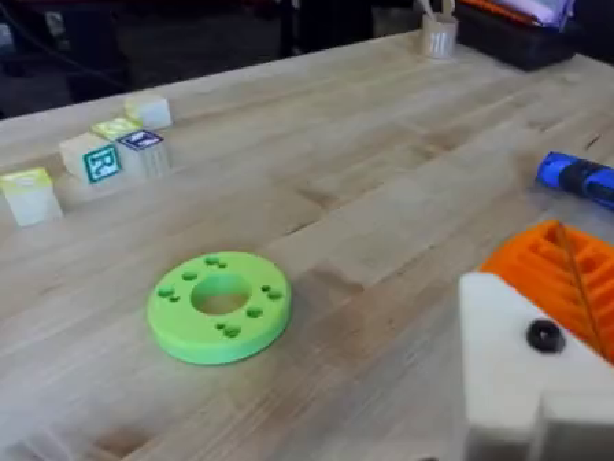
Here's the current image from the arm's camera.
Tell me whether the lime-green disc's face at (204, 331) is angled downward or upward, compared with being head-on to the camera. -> up
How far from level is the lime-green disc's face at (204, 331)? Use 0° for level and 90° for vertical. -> 0 degrees
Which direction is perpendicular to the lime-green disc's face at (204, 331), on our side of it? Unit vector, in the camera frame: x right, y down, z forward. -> [-0.01, -0.77, -0.63]
